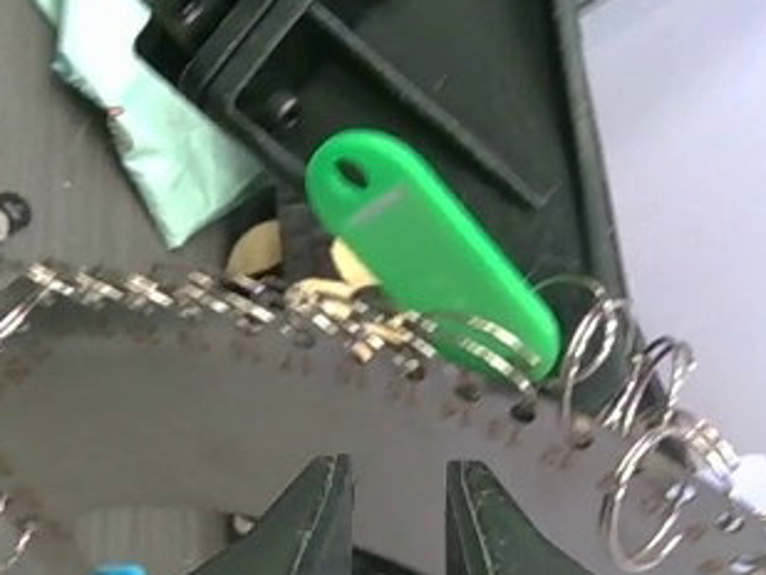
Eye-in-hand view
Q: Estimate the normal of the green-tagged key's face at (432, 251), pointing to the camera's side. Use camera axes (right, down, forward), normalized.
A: (-0.44, 0.26, -0.86)
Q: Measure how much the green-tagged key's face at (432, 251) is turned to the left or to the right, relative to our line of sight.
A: 24 degrees to the left
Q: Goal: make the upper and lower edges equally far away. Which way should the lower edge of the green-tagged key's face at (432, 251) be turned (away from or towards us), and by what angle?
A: turn it 14 degrees towards us
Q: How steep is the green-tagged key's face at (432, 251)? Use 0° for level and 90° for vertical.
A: 88 degrees
